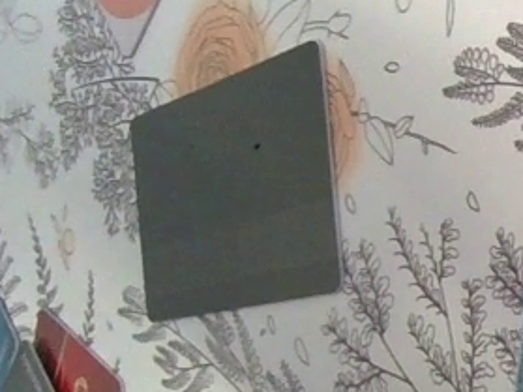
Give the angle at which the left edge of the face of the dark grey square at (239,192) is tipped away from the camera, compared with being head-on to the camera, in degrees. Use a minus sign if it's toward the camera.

63

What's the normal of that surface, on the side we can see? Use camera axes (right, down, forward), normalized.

[-0.88, -0.04, -0.47]

